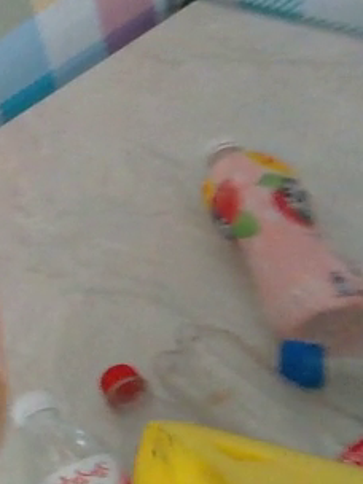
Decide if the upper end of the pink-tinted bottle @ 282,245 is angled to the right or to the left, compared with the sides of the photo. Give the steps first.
Ends: upper 227,144; lower 343,357
Result: Left
